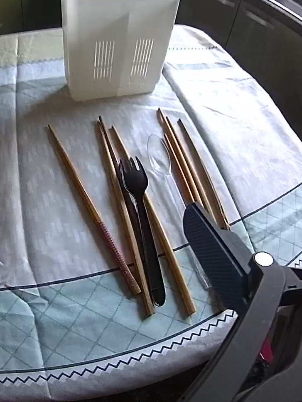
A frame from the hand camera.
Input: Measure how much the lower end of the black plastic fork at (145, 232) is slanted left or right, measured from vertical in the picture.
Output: Right by 11 degrees
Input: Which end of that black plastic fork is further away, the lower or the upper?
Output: Upper
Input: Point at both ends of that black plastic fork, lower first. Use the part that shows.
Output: (158, 306) and (129, 158)
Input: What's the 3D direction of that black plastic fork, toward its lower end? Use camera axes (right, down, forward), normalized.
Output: [0.22, 0.91, -0.35]
